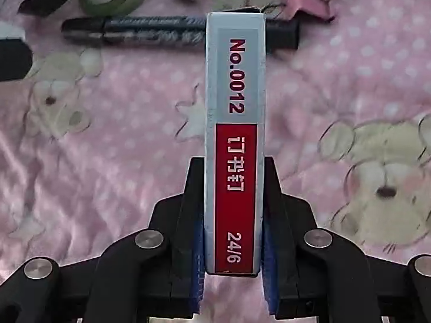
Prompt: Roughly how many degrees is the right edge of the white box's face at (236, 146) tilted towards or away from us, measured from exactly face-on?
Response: towards by 1°

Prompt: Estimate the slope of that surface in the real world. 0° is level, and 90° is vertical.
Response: 22°

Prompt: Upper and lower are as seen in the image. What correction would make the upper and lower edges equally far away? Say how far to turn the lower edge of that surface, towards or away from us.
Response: turn it towards us by 10°

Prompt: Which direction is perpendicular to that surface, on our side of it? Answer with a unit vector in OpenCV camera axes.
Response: (-0.07, 0.20, -0.98)

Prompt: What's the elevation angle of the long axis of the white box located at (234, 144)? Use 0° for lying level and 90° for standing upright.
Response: 15°

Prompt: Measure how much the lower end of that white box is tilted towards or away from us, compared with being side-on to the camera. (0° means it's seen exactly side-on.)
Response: away by 10°

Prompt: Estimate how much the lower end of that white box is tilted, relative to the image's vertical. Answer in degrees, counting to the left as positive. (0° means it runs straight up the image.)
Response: 2

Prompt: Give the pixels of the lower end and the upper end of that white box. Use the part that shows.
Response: (229, 275) and (239, 12)

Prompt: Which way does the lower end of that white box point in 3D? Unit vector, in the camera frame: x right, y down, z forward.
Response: (-0.03, 0.98, 0.21)

